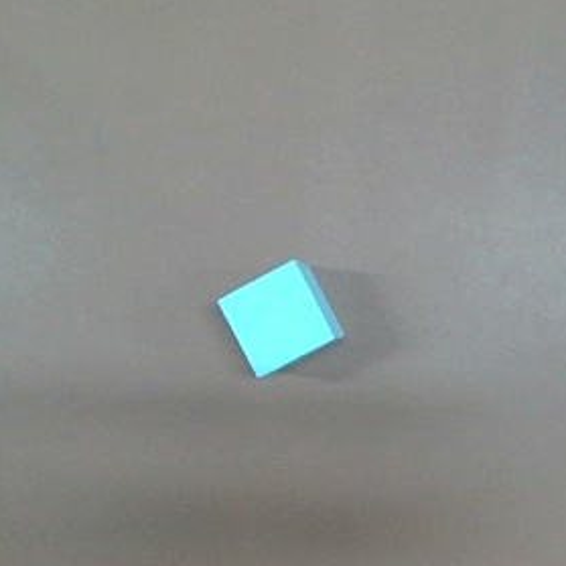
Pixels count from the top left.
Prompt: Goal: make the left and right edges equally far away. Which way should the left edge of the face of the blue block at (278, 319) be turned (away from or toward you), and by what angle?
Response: Turn it toward me by 12°

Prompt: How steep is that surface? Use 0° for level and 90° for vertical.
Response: 1°

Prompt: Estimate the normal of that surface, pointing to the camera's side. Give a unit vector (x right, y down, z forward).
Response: [-0.20, -0.04, -0.98]

